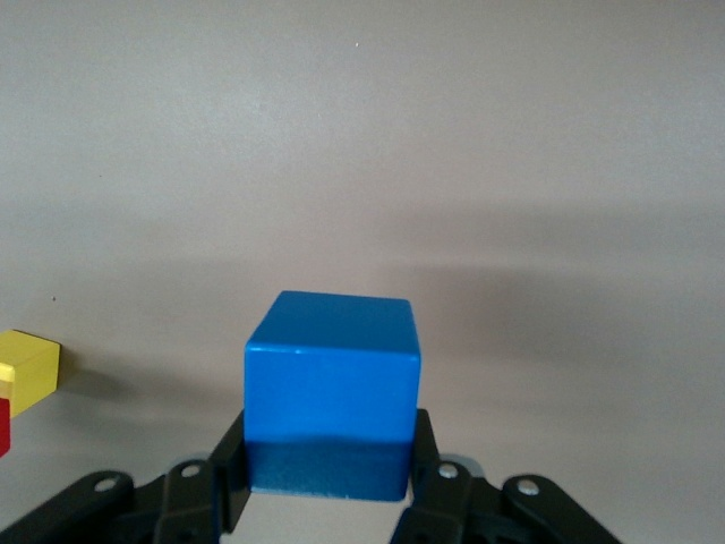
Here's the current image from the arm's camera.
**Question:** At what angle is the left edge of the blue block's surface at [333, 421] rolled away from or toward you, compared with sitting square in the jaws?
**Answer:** Away by 4°

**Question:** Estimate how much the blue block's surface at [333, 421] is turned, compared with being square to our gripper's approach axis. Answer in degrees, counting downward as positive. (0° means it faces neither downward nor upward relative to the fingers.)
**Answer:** 3

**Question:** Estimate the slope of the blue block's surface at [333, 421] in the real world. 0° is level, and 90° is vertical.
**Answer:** 6°

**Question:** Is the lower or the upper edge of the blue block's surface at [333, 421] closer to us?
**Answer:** Upper

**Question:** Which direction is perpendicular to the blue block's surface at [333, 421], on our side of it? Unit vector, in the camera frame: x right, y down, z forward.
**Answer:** (-0.07, 0.16, -0.98)

